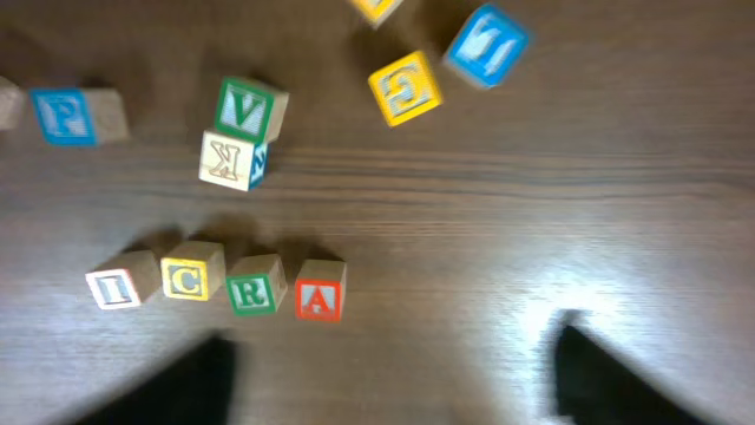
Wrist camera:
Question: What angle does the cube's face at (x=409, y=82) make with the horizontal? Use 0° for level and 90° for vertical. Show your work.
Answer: Normal (right, down, forward): x=-0.07, y=0.35, z=-0.93
Up: x=-0.04, y=0.34, z=-0.94
Result: 2 degrees

